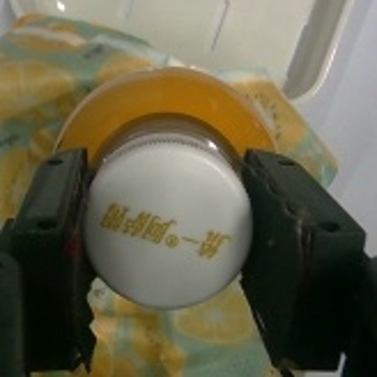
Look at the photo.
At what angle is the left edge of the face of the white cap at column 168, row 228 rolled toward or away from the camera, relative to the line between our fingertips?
away from the camera by 3 degrees
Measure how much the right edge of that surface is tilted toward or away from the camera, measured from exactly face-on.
away from the camera by 3 degrees
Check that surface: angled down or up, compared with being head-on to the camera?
down
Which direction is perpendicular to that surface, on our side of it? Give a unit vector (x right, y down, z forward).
[0.08, 0.25, -0.96]
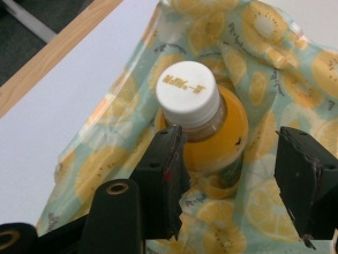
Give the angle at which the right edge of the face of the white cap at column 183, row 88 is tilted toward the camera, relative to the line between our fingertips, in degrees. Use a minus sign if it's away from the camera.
8
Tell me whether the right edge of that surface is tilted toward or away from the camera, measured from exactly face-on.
toward the camera
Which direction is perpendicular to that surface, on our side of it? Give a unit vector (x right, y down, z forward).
[-0.27, -0.38, -0.89]
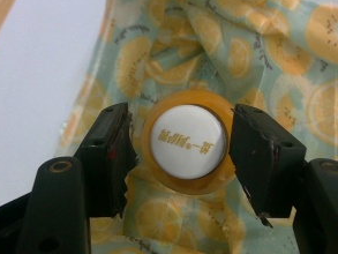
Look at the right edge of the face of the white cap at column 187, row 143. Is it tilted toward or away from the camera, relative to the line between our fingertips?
toward the camera
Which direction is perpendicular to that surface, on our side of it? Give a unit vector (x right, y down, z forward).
[-0.13, -0.02, -0.99]
